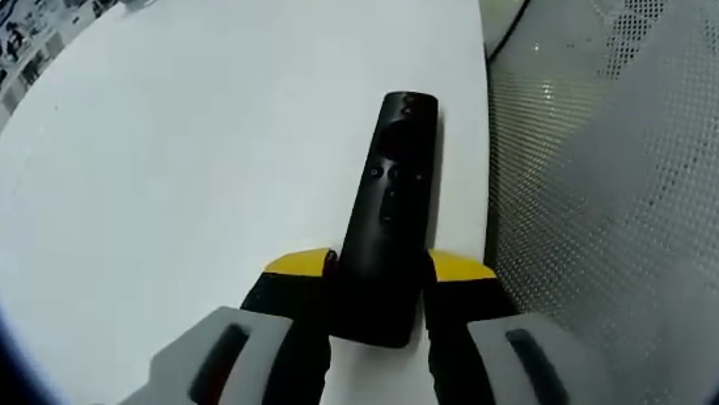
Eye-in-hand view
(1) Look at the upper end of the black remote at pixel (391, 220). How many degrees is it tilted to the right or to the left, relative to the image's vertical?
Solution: right by 9°
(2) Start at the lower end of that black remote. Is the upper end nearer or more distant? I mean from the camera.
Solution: more distant
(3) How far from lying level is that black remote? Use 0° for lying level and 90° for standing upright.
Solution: 7°
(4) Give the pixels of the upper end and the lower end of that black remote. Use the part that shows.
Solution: (409, 92) and (369, 344)
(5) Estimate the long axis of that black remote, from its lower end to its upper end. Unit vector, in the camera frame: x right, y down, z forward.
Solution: [0.19, -0.94, 0.28]
